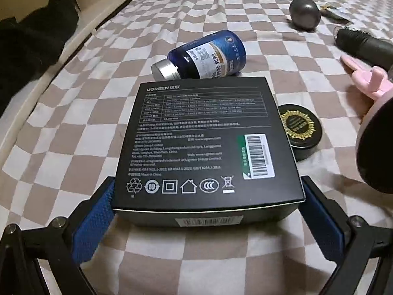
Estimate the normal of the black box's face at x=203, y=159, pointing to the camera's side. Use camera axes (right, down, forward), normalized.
x=-0.07, y=-0.54, z=-0.84
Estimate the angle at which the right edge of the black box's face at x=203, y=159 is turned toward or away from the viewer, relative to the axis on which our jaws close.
Toward the viewer by 3 degrees
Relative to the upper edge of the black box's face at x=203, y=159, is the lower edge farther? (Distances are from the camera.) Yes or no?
No
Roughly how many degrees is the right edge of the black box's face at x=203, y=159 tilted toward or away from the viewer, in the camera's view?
Toward the viewer by 3 degrees
